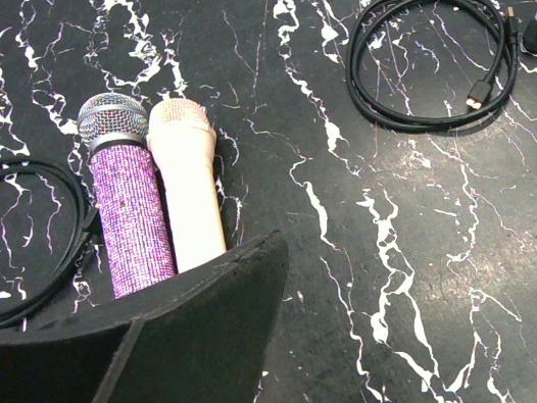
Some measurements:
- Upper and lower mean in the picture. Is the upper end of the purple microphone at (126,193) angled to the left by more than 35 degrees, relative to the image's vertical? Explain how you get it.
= Ends: upper (102,93); lower (149,289)
Result: nope
